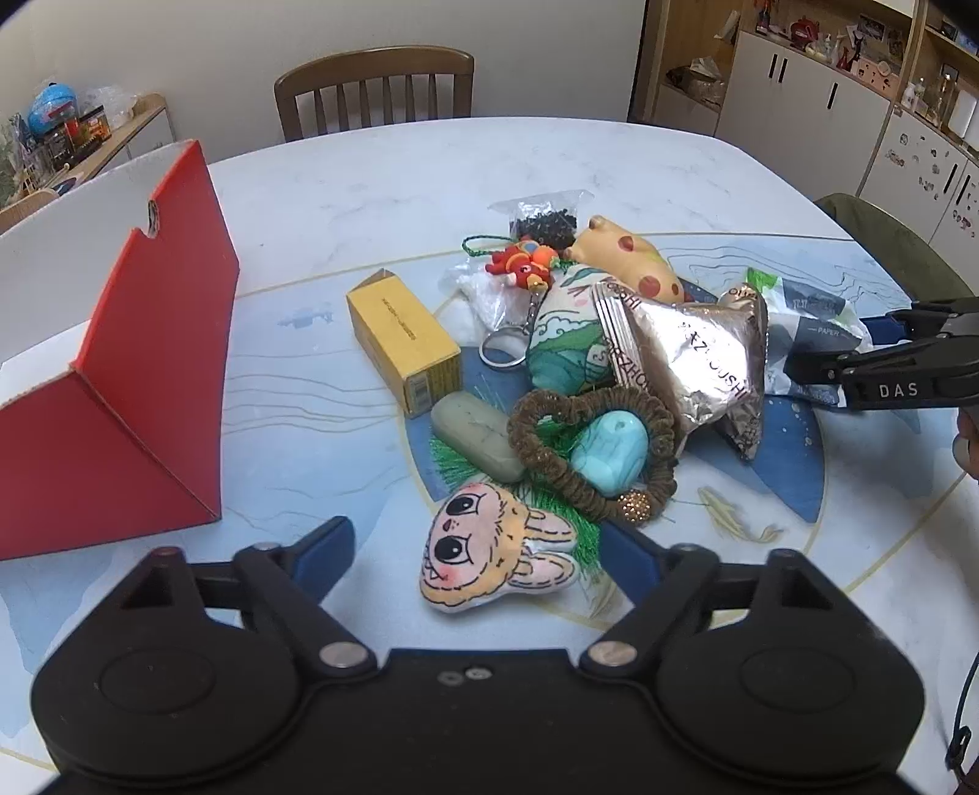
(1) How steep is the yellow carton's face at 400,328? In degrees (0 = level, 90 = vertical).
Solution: 0°
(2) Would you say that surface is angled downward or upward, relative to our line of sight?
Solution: upward
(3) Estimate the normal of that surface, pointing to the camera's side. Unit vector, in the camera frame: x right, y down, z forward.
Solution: (0.04, -0.61, -0.79)
